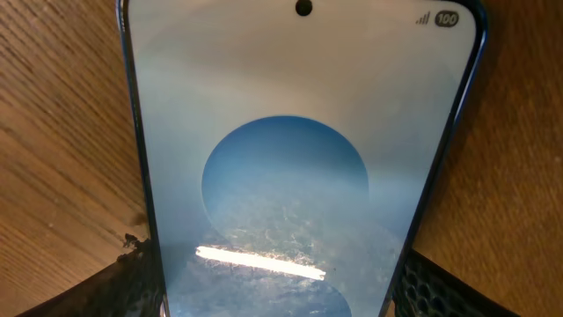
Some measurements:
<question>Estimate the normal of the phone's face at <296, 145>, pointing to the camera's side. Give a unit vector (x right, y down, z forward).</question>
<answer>[-0.04, 0.42, -0.91]</answer>
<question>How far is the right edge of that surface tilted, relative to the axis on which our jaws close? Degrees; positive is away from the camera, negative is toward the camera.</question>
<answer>-2</answer>
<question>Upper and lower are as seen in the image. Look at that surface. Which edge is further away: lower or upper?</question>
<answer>Lower</answer>
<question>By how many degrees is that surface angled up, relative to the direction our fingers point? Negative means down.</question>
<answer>1</answer>
